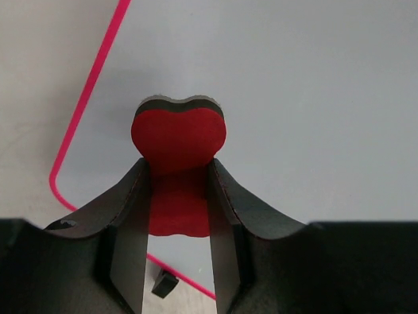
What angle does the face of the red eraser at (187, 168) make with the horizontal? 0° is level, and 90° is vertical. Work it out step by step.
Normal (right, down, forward): x=0.07, y=0.52, z=-0.85
Up: x=0.21, y=0.00, z=-0.98
Result: 32°
